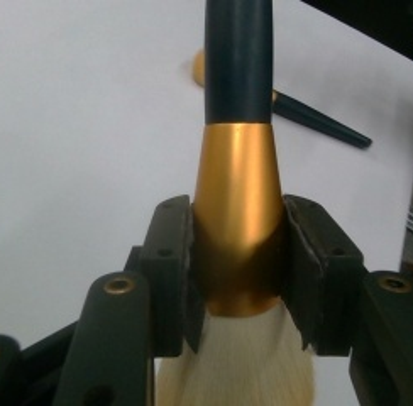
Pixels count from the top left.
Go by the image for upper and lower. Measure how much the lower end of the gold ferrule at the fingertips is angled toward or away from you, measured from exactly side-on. away by 6°
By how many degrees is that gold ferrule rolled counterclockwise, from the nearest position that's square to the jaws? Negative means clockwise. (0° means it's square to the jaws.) 0
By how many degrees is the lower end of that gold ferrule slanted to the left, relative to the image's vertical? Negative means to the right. 1
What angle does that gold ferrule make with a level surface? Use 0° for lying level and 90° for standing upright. 39°
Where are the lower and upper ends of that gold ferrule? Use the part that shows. <235, 316> and <238, 124>
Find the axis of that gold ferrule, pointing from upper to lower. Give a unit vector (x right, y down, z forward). (-0.01, 1.00, 0.06)
